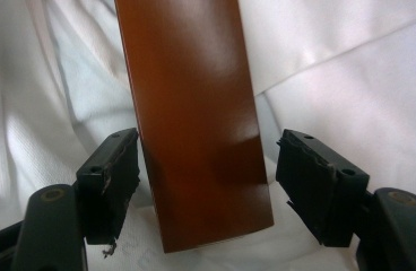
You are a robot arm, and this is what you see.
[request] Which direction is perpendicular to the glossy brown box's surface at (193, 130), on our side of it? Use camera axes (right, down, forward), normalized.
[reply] [0.16, 0.06, -0.99]
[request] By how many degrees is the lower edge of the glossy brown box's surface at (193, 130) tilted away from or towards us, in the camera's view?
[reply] 2° away from us
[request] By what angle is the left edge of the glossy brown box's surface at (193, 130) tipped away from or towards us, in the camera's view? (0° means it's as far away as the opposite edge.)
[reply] 6° towards us
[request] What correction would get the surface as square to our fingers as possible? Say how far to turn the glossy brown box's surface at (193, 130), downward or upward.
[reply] Turn it 14° downward
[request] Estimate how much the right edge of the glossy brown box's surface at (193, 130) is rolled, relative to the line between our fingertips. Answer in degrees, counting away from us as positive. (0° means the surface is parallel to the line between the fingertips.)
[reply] 3
